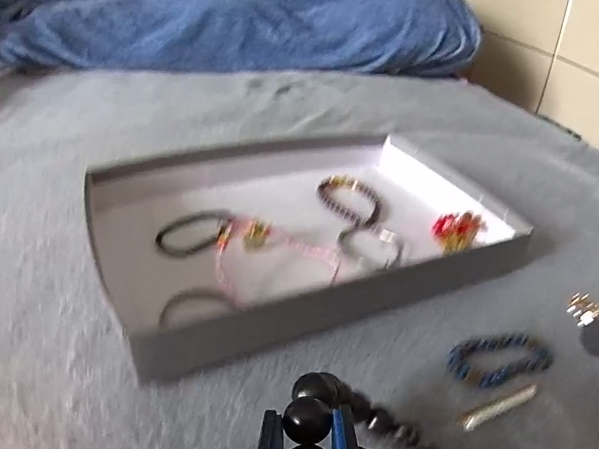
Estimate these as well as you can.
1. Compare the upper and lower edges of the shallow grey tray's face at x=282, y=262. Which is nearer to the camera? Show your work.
Normal (right, down, forward): (0.11, -0.85, -0.52)
Result: lower
